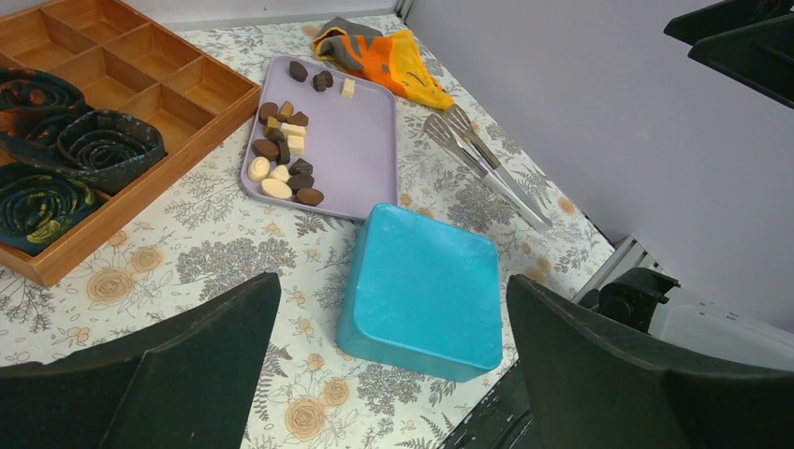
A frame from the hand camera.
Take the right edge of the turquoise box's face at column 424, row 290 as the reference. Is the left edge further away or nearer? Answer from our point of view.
nearer
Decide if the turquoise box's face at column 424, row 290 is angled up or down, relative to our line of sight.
up
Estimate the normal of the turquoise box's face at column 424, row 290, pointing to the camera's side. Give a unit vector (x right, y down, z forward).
[0.38, -0.55, -0.75]
